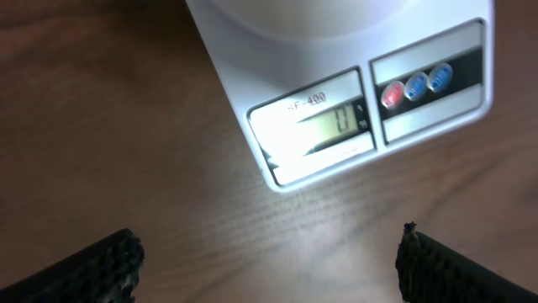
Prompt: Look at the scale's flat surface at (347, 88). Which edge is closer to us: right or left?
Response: left

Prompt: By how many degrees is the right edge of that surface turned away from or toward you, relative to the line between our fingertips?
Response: away by 7 degrees

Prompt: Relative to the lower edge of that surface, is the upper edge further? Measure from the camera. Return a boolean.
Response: false

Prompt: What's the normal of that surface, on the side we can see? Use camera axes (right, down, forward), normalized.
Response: (0.12, 0.39, -0.91)

